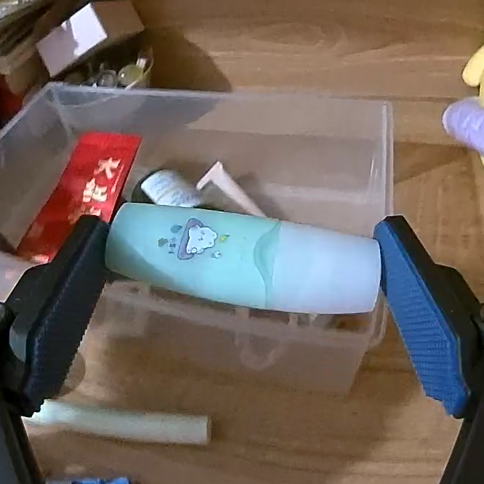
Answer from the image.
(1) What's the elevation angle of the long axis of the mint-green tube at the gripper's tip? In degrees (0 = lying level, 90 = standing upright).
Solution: 8 degrees
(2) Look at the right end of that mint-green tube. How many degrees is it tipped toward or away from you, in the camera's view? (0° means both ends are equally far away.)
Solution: Toward by 7 degrees
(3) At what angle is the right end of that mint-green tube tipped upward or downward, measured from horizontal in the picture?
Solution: Down by 11 degrees
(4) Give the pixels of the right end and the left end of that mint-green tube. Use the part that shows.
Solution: (379, 283) and (109, 229)
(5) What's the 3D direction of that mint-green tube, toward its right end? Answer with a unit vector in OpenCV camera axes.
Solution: [0.97, 0.19, -0.13]
